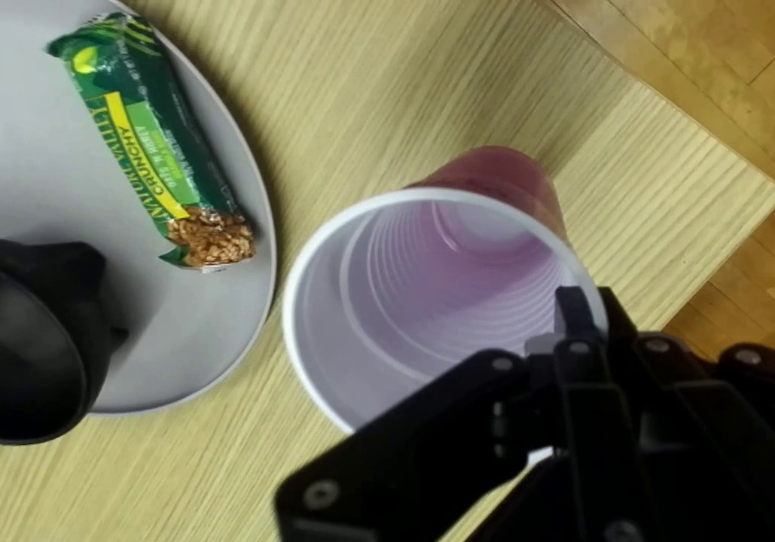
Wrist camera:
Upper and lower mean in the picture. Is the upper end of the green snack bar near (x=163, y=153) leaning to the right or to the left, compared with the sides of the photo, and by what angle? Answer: Left by 30°.
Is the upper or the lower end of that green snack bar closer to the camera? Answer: Upper.
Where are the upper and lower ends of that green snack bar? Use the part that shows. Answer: (x=86, y=19) and (x=227, y=267)
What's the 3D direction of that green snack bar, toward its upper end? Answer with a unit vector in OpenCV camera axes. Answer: [-0.33, -0.84, -0.44]
